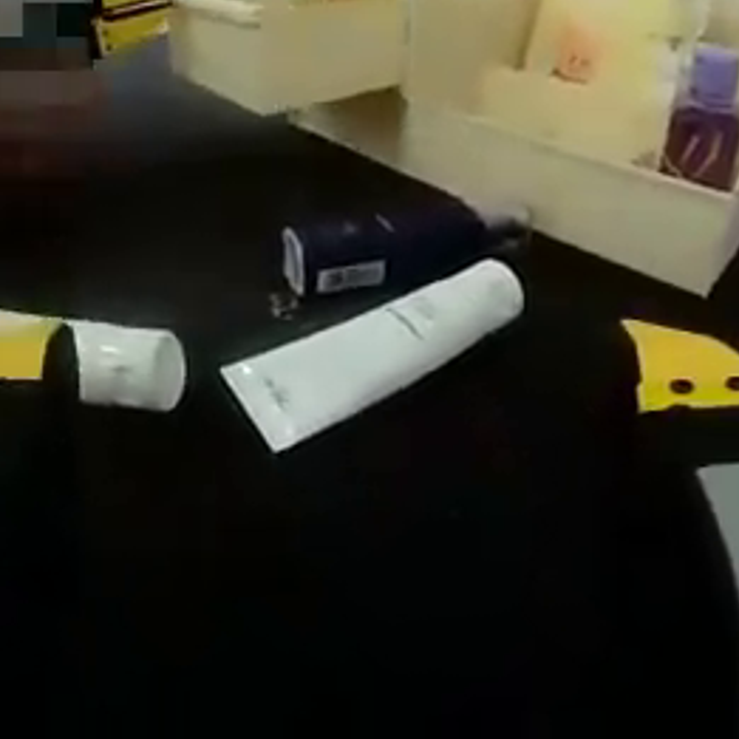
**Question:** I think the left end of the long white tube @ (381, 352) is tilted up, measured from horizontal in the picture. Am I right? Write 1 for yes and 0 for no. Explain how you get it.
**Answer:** Ends: left (240, 415); right (517, 278)
Result: 0

